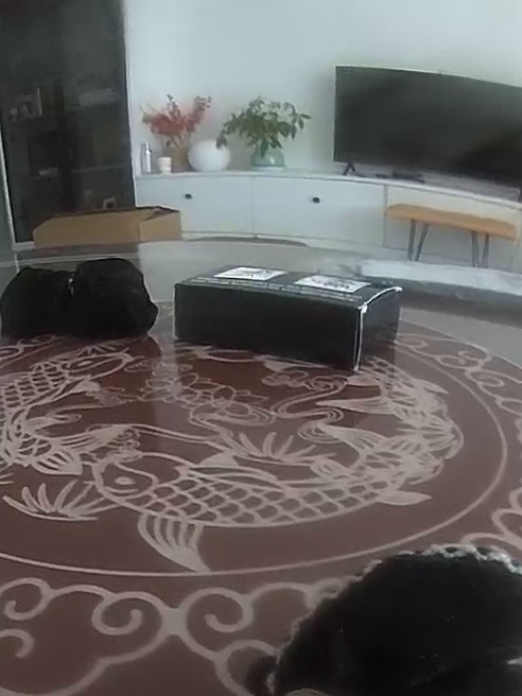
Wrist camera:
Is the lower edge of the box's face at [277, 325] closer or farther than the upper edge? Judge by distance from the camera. Farther.
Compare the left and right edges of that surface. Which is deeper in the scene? Left.
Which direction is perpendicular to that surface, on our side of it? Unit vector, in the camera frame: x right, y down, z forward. [-0.47, 0.23, -0.85]
